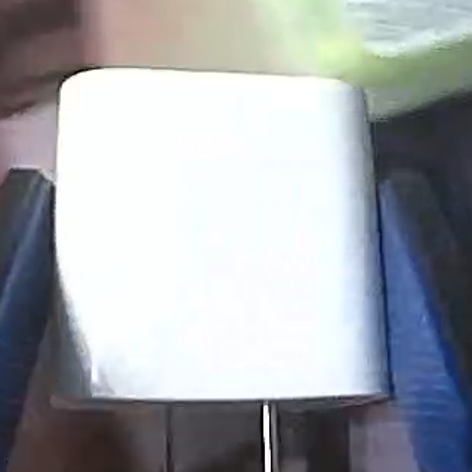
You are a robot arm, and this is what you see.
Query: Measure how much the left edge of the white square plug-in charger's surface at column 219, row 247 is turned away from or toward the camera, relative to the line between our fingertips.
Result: Toward by 6°.
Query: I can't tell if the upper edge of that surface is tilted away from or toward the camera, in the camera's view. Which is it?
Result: Away.
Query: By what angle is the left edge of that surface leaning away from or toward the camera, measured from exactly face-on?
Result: Toward by 7°.
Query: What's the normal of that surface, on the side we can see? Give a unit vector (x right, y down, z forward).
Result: [0.13, -0.22, -0.97]
